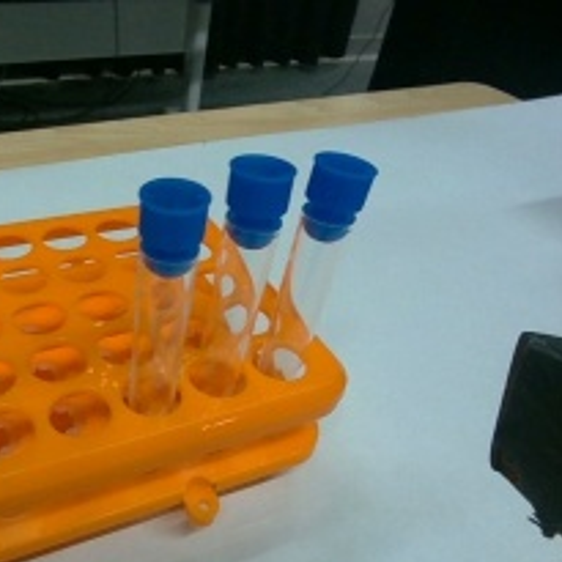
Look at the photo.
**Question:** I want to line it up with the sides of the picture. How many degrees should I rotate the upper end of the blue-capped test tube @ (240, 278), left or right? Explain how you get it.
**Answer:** Ends: upper (269, 156); lower (212, 394)
Result: Turn it 13° left.

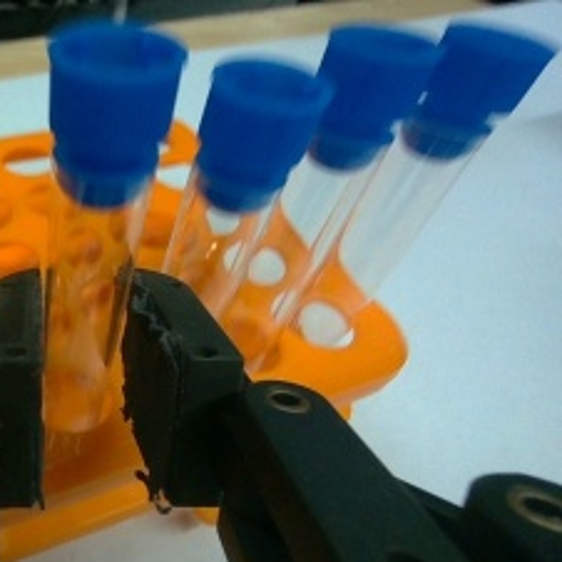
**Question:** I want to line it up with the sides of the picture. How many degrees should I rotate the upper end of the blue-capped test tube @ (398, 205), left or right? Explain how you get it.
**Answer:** Ends: upper (505, 30); lower (314, 343)
Result: Turn it 32° left.

